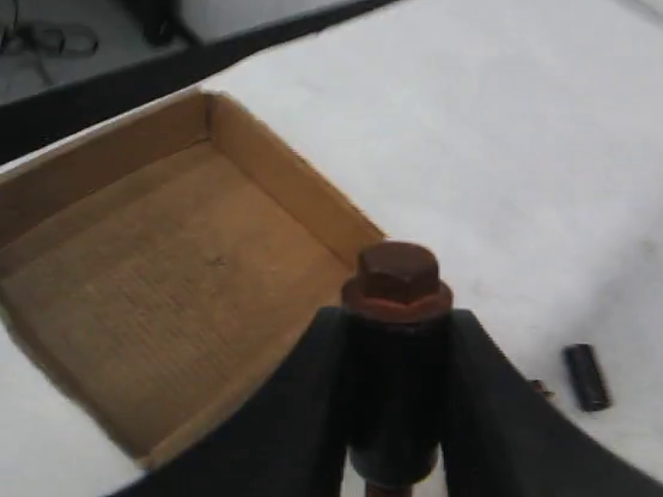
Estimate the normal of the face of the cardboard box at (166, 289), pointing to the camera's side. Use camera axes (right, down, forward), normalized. [0.20, -0.56, -0.80]
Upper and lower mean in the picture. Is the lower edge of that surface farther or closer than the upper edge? Closer
